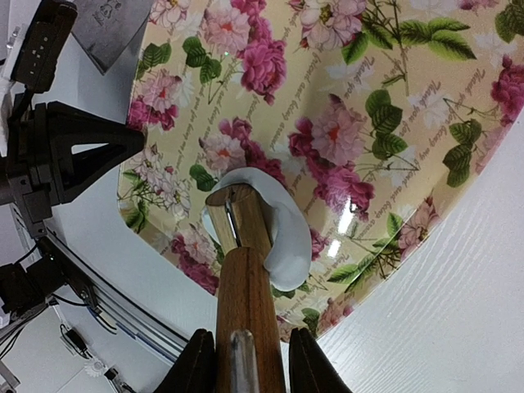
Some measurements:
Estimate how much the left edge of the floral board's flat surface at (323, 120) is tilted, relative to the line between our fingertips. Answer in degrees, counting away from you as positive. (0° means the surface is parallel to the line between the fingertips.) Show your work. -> Normal (right, down, forward): [-0.41, 0.41, -0.82]
Line between the fingertips: [1.00, -0.01, 0.02]
Result: 25
